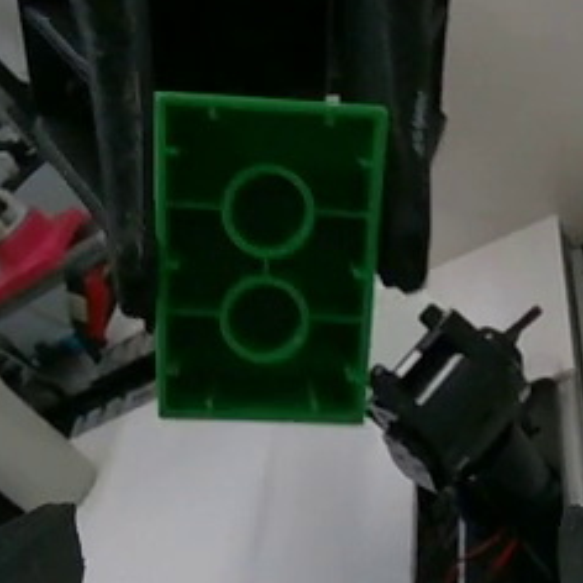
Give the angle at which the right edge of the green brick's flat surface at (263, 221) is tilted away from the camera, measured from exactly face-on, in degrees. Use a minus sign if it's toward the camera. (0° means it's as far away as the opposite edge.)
-3

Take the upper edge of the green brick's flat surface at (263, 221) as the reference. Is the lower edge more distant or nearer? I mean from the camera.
More distant.

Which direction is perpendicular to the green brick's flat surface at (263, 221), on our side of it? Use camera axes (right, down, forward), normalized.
x=-0.02, y=0.27, z=-0.96

